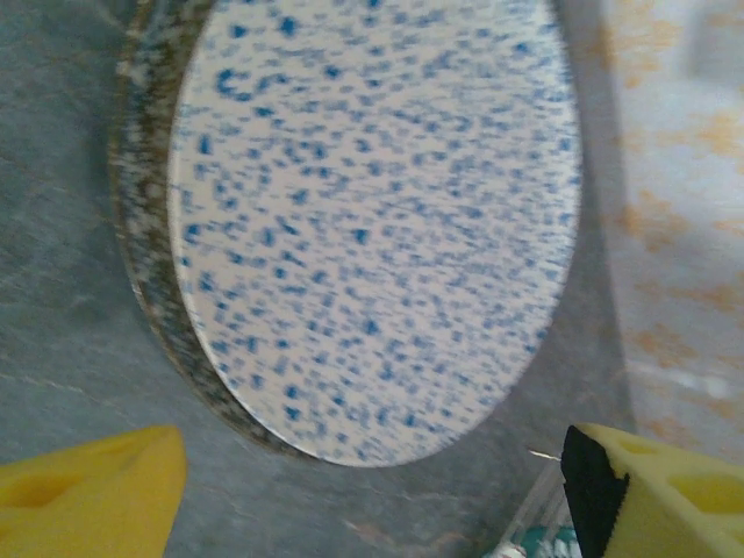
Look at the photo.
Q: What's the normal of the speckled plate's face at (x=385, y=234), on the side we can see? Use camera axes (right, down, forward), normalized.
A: x=0.64, y=0.18, z=-0.75
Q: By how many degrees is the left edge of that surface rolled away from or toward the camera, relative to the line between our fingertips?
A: 40 degrees toward
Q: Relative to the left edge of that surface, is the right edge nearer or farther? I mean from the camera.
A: Farther
